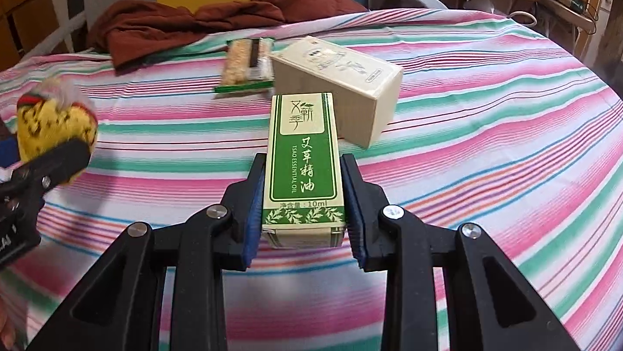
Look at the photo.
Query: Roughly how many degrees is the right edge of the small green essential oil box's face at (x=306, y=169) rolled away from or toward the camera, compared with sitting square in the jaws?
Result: Toward by 3°.
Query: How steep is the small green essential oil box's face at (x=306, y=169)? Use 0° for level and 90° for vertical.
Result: 9°.
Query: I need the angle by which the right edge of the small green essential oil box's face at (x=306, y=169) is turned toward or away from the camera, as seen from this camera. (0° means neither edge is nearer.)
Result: Toward by 3°.
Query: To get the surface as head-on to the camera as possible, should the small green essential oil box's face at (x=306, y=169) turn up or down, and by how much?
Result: Turn it down by 29°.
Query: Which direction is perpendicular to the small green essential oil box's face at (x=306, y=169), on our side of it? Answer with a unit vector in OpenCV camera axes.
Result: (-0.03, -0.47, -0.88)
